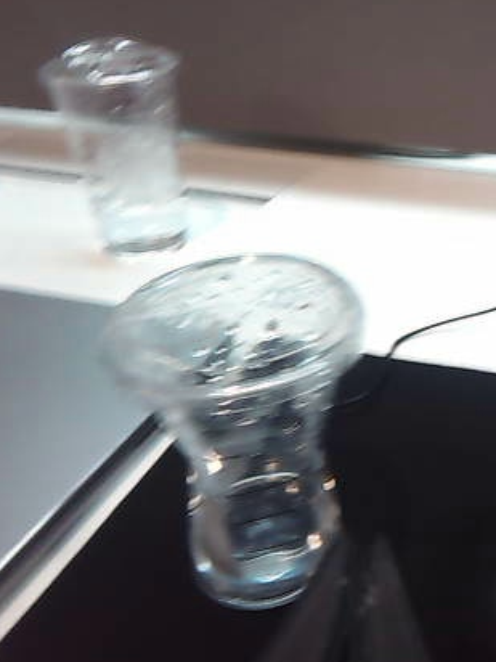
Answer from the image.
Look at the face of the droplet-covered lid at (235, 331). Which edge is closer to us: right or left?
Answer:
Right.
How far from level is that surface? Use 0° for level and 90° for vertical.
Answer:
5 deg.
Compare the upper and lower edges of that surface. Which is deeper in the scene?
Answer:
Upper.
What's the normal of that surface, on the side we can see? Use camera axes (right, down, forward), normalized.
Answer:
x=-0.14, y=-0.80, z=-0.59
